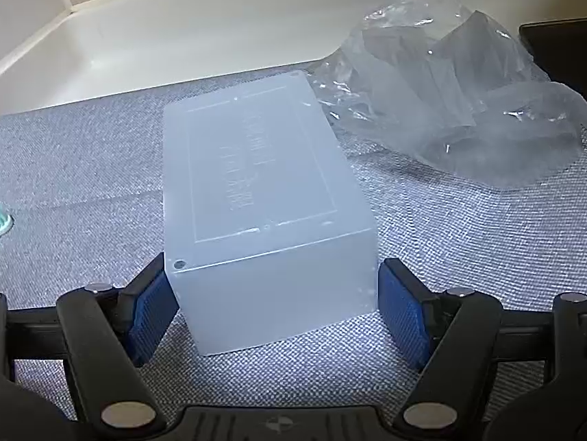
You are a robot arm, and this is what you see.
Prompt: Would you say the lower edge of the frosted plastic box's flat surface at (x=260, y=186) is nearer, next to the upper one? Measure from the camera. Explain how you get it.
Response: Normal (right, down, forward): [-0.15, -0.71, -0.69]
Result: yes

